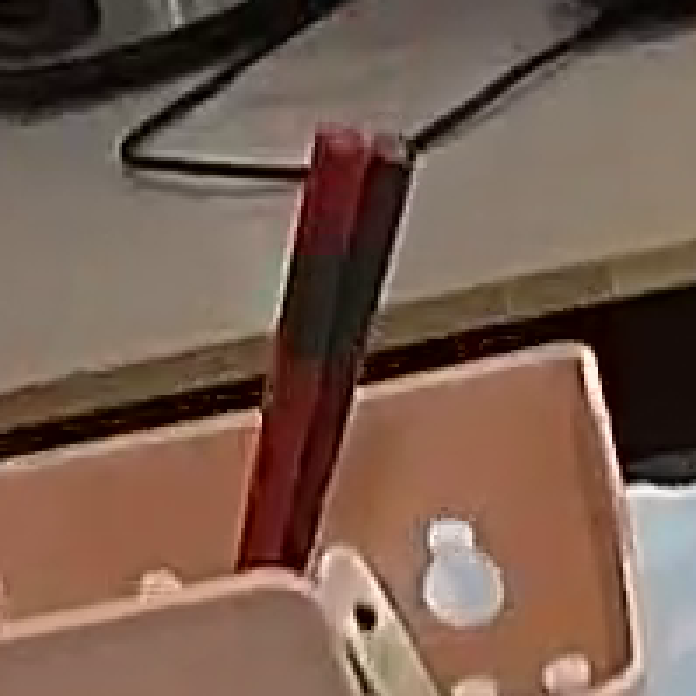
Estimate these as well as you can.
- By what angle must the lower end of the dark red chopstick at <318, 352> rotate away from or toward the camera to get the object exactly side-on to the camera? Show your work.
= Ends: lower <268, 574>; upper <367, 131>
Axis, upper to lower (right, down, forward): x=-0.19, y=0.81, z=0.56
Result: Turn it 35 degrees toward the camera.
